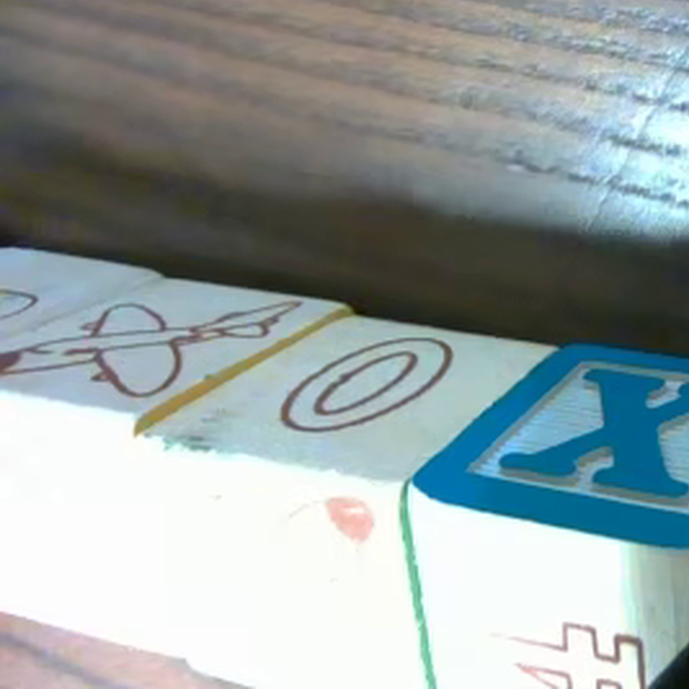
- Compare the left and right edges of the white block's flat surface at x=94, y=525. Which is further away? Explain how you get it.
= Normal (right, down, forward): x=-0.68, y=0.41, z=-0.61
Result: left
